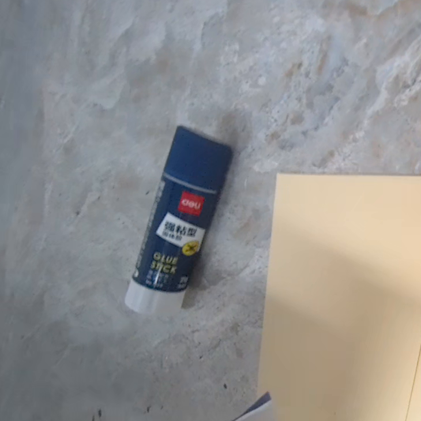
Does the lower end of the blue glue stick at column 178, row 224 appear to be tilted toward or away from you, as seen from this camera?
Away from me.
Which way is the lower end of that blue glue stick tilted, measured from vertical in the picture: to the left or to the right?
To the left.
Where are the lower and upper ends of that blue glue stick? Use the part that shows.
column 149, row 314 and column 206, row 136
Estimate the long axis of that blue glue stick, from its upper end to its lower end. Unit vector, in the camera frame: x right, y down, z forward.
[-0.31, 0.93, 0.21]
